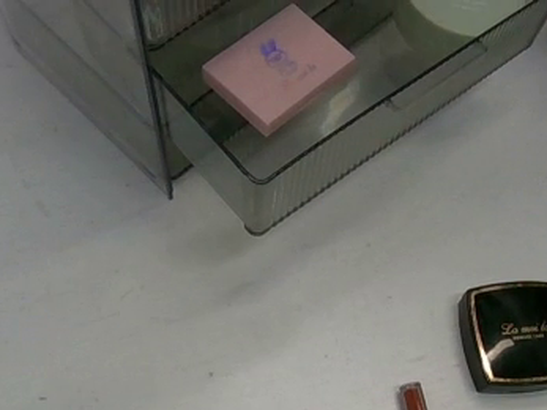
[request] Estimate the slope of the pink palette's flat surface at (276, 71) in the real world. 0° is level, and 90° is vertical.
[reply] 2 degrees.
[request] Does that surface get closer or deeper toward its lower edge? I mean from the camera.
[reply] Closer.
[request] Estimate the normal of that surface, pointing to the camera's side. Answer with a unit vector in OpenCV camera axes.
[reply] (0.05, -0.52, -0.85)
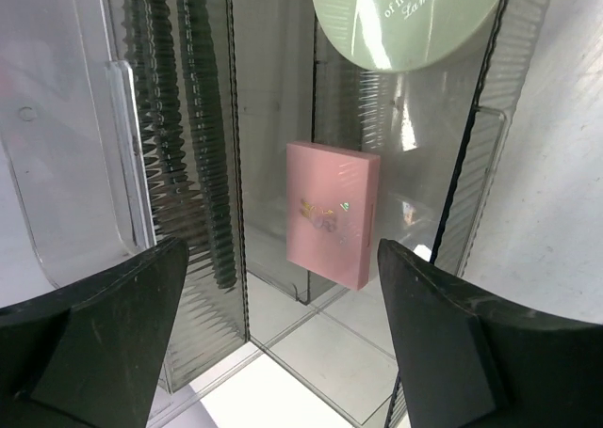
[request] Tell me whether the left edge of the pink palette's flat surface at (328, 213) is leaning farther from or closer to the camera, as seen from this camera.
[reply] Farther.
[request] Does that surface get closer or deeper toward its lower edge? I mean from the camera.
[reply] Deeper.
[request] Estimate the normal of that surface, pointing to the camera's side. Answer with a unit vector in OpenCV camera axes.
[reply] (-0.66, 0.31, -0.69)
